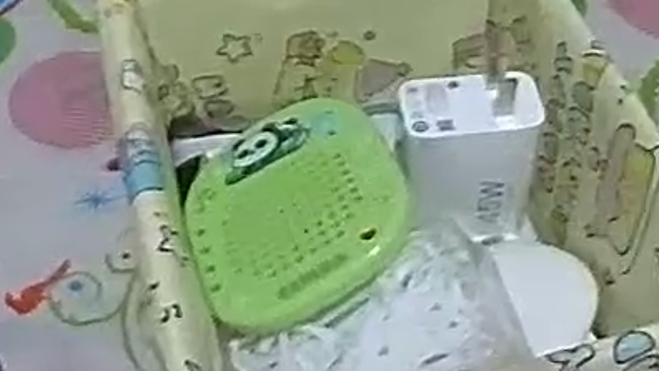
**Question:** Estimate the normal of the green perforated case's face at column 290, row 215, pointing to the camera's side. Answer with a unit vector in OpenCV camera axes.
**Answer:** x=-0.46, y=-0.61, z=-0.64

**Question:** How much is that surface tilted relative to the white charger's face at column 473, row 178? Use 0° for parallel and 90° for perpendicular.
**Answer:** 86°

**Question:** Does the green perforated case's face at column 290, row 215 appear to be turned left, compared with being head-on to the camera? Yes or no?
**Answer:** Yes

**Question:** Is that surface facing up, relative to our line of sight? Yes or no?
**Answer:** Yes

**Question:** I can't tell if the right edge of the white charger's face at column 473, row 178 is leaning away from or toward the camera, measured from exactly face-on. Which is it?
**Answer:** Away

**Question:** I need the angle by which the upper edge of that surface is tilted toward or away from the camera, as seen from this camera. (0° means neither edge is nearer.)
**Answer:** Toward by 49°

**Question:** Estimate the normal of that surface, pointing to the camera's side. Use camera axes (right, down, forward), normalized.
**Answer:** x=0.08, y=0.74, z=-0.67

